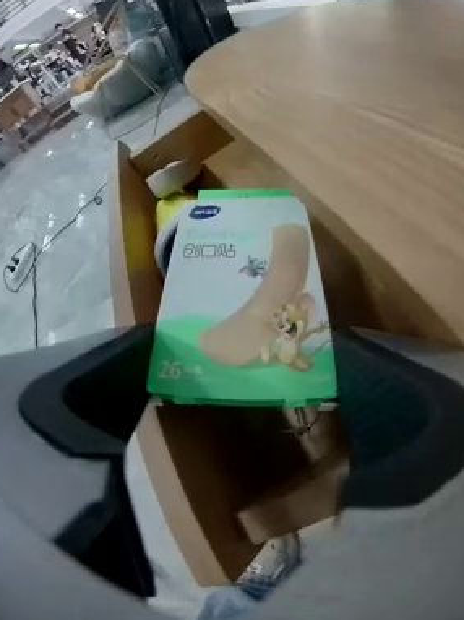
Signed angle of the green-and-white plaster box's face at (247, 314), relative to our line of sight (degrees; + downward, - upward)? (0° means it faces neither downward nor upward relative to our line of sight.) -19
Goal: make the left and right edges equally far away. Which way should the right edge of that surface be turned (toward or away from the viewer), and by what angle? Turn it away from the viewer by 4°
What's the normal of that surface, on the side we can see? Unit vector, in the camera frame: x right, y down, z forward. [-0.11, -0.35, -0.93]
